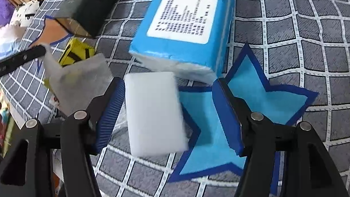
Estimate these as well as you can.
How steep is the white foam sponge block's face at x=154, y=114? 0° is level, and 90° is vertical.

17°.

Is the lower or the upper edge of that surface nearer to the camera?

The lower edge.

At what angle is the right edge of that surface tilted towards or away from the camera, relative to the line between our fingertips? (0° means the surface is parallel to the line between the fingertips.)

Towards the camera by 2°.

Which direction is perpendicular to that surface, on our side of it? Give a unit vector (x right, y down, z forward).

(0.01, -0.23, -0.97)

